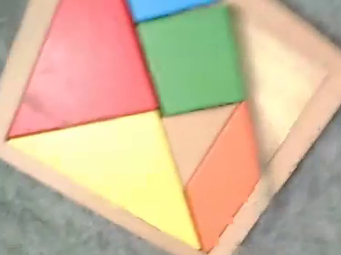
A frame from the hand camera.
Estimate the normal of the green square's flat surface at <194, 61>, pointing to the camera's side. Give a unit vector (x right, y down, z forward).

[-0.22, 0.19, -0.96]

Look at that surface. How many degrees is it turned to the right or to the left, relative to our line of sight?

10° to the left

